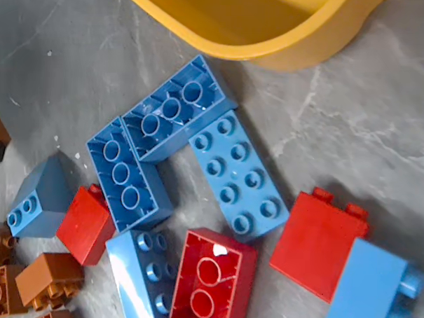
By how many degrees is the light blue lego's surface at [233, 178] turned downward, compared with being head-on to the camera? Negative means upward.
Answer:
-6
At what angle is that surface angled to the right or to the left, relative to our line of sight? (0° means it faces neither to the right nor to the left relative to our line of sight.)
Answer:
To the left by 23 deg
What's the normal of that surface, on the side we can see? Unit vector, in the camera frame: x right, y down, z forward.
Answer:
[-0.43, -0.13, -0.89]
